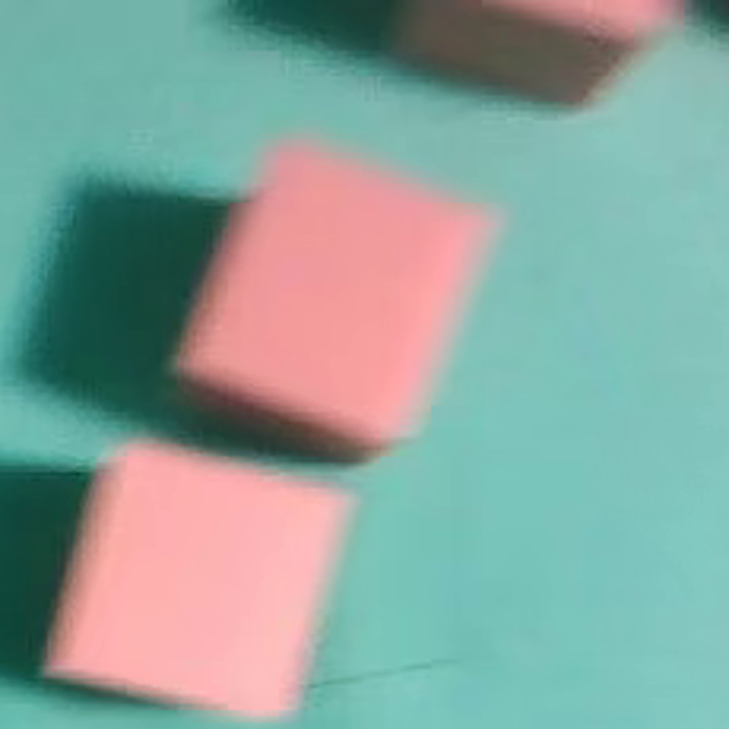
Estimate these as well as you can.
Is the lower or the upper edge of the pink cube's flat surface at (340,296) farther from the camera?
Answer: Upper
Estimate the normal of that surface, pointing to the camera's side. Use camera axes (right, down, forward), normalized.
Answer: x=0.11, y=-0.13, z=-0.99
